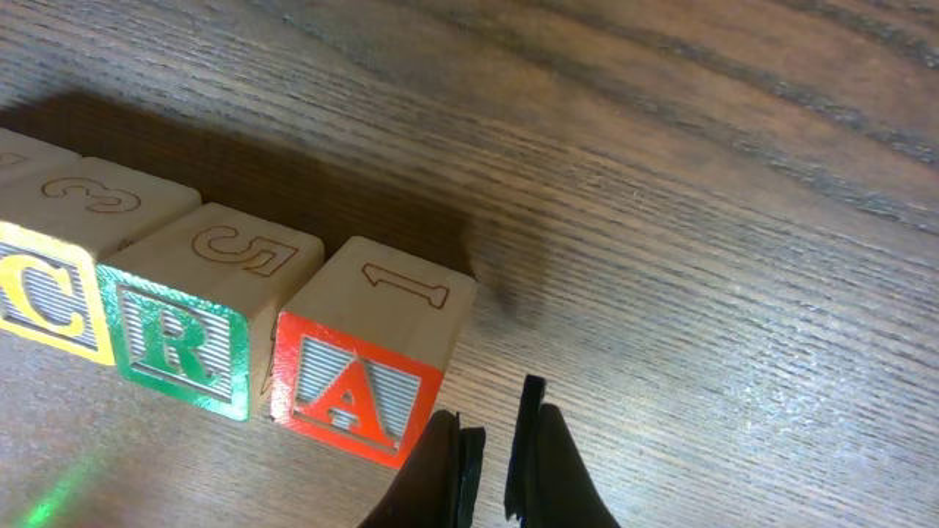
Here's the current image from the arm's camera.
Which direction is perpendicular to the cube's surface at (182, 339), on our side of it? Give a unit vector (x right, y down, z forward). (-0.21, 0.48, -0.86)
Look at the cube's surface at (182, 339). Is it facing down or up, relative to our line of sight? down
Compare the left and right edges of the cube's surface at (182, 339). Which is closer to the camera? the right edge
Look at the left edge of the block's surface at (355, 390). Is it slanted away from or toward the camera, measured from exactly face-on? away from the camera
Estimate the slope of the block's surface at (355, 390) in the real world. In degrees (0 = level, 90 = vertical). 6 degrees
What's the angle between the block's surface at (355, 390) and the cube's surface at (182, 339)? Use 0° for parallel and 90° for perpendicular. 5 degrees
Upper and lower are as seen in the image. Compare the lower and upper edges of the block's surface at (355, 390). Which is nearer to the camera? the upper edge
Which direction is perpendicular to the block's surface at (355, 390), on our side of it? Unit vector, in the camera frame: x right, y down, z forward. (-0.21, 0.39, -0.90)
